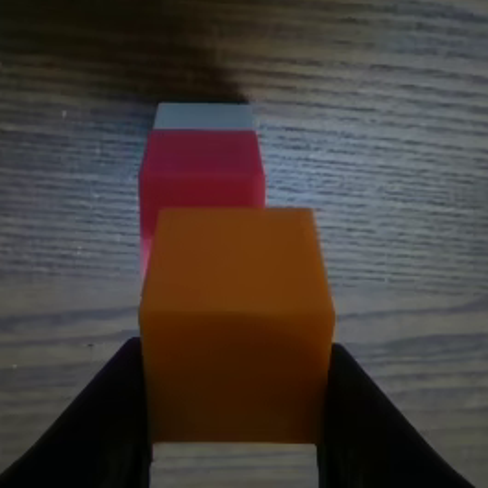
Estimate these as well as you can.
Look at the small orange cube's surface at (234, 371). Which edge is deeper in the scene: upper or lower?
Lower.

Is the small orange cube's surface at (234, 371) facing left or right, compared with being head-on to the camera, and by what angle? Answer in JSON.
{"direction": "none", "degrees": 0}

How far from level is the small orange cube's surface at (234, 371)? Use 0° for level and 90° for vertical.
4°.

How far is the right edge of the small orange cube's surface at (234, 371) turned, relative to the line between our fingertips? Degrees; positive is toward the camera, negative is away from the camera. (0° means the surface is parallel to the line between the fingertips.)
-3

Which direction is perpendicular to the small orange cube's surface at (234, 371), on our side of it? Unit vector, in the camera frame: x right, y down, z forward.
[0.02, 0.47, -0.88]

